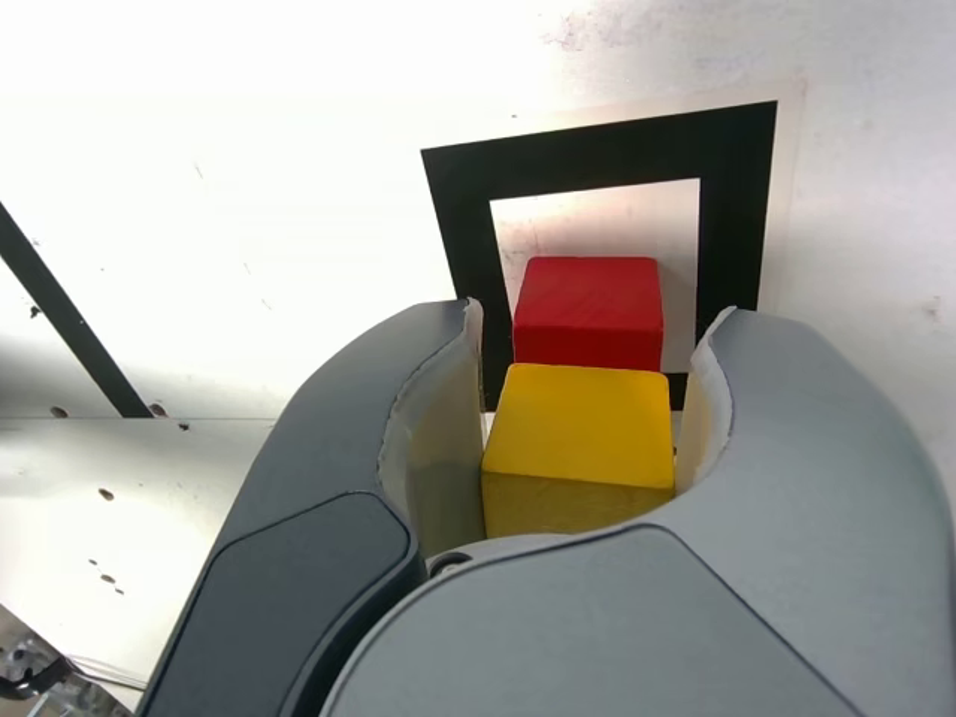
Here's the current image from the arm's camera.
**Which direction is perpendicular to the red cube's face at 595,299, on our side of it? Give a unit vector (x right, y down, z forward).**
(-0.12, -0.77, -0.63)

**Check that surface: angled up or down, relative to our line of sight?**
Up

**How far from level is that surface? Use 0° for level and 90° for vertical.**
87 deg

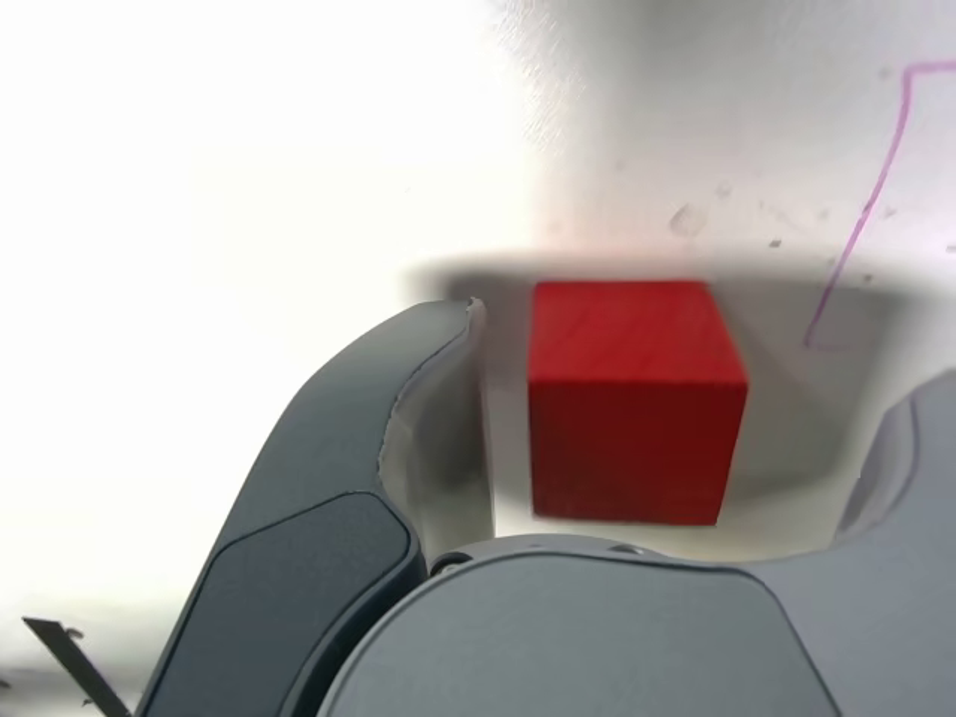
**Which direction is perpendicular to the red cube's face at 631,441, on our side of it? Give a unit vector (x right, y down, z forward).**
(-0.13, 0.48, -0.87)

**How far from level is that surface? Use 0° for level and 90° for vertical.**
6 deg

